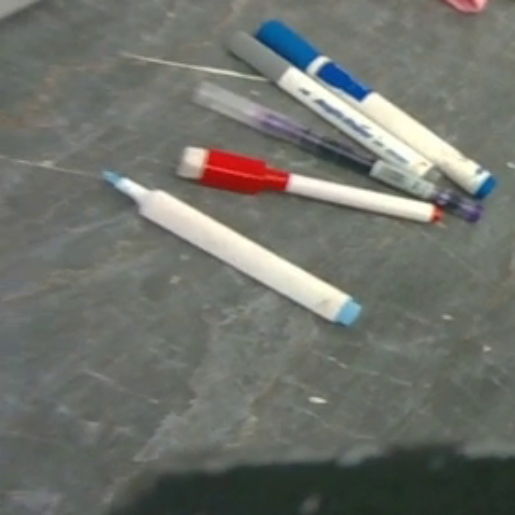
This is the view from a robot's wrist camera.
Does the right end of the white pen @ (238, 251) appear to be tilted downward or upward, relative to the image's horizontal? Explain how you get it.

Ends: right (357, 318); left (102, 175)
Result: Downward.

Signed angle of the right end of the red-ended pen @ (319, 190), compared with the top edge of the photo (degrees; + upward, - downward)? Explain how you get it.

Ends: right (441, 216); left (180, 160)
Result: -12

